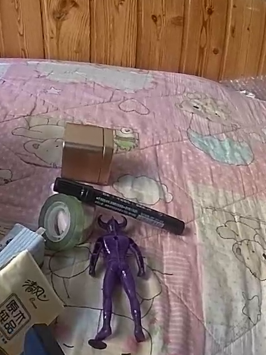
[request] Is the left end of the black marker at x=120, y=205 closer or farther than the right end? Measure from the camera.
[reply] Closer.
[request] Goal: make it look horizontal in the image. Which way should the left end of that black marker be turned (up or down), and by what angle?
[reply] Turn it 20 degrees down.
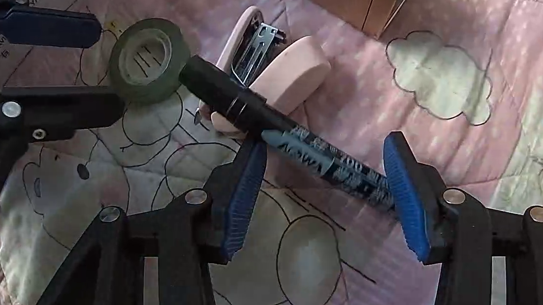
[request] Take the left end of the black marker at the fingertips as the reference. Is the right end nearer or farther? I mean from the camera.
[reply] Farther.
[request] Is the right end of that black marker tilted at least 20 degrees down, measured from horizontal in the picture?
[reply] Yes.
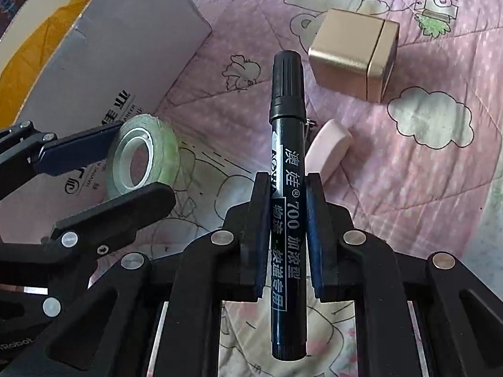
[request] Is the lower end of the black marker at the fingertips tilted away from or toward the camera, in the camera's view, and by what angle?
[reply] 5 degrees toward.
